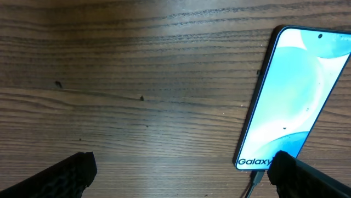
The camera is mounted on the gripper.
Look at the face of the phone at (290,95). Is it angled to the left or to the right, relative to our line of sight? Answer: Right
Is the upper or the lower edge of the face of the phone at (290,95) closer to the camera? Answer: Upper
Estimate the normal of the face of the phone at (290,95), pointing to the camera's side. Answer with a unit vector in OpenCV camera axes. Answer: [0.08, 0.45, -0.89]
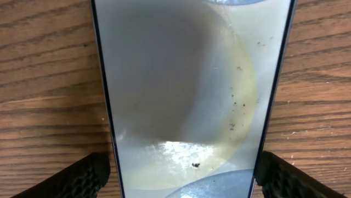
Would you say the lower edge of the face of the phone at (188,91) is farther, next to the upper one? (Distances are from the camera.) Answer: Yes
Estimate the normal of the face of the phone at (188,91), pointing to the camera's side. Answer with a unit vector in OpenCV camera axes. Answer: [-0.01, 0.35, -0.94]
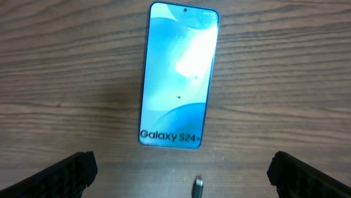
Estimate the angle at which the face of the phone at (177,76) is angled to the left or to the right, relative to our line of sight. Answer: Right by 5°
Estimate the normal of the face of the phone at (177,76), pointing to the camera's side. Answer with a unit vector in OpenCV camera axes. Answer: [0.07, 0.18, -0.98]
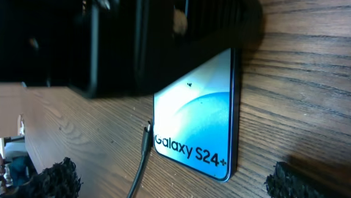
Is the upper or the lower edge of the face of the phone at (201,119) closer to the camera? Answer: Upper
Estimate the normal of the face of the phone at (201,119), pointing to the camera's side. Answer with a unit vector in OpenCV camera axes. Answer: [-0.70, 0.08, -0.71]
